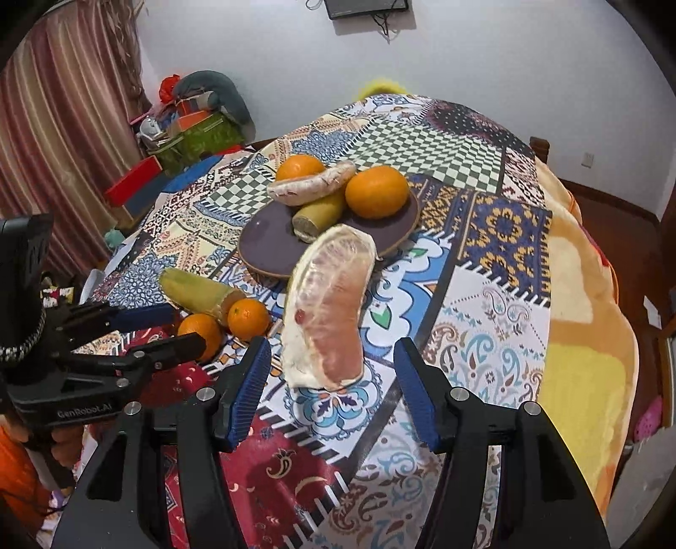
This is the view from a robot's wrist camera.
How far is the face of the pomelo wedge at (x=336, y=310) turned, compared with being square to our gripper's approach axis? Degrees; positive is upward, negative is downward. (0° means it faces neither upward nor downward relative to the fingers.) 34
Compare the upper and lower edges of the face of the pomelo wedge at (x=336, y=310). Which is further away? the upper edge
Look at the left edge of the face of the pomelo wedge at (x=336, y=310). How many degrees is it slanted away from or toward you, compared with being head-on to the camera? 13 degrees toward me
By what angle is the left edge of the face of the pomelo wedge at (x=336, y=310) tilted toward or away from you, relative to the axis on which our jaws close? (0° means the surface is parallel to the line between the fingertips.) 11 degrees toward me
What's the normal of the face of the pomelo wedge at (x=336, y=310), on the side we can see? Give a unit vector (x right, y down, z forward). (0.22, -0.34, -0.91)
